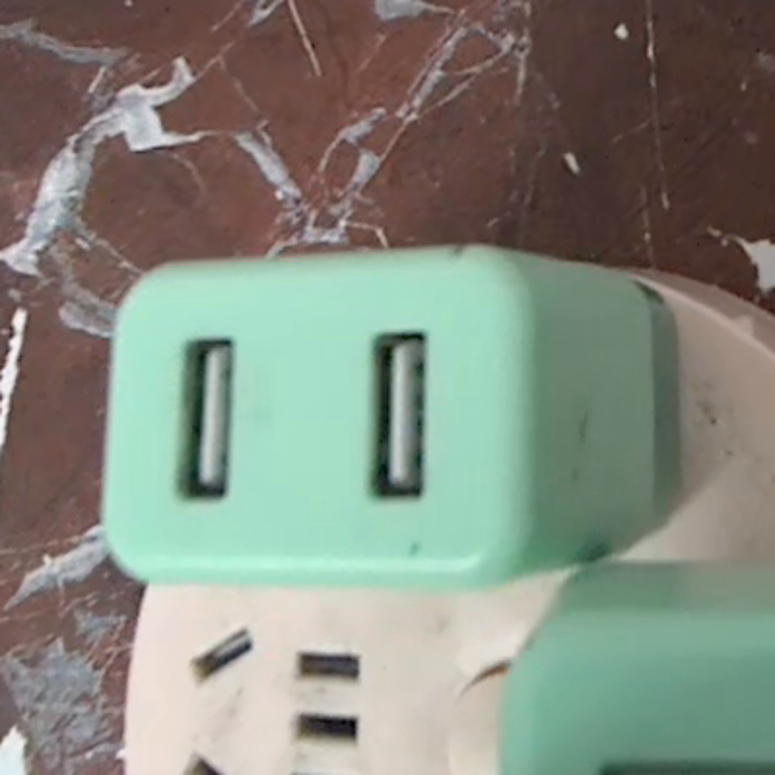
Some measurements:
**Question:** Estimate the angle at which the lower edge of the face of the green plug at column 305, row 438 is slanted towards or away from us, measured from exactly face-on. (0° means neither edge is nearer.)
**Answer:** away by 2°

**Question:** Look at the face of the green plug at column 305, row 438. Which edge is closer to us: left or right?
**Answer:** right

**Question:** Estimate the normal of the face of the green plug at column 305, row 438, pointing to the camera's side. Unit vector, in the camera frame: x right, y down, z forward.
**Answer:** [-0.45, 0.00, -0.89]

